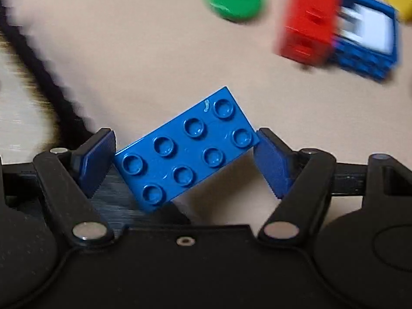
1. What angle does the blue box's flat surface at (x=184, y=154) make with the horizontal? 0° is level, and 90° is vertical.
14 deg
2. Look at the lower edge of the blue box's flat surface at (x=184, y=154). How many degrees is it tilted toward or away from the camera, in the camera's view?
1 deg away from the camera
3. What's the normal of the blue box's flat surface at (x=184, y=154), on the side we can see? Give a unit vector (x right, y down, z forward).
(0.15, 0.02, -0.99)
